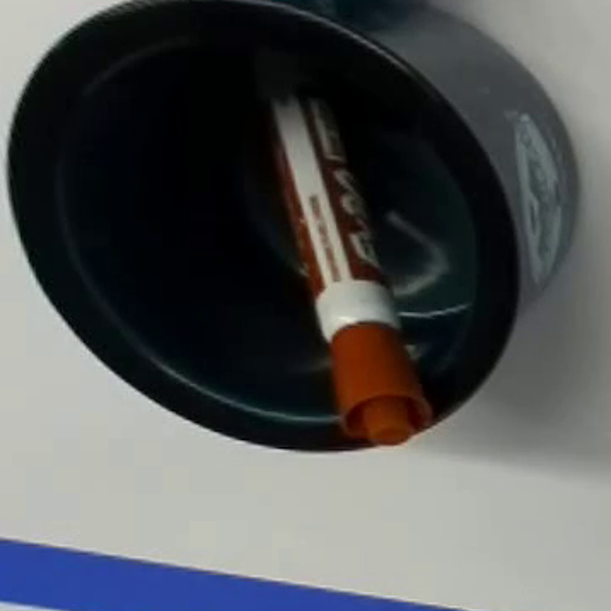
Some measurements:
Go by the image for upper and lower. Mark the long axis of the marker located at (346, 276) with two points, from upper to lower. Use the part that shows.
(293, 93) and (395, 445)
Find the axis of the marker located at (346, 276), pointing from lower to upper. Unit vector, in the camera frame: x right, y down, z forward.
(-0.15, -0.75, 0.64)
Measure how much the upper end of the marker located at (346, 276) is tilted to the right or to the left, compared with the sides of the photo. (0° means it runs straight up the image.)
to the left by 16 deg
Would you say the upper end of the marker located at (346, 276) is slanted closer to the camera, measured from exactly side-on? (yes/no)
no
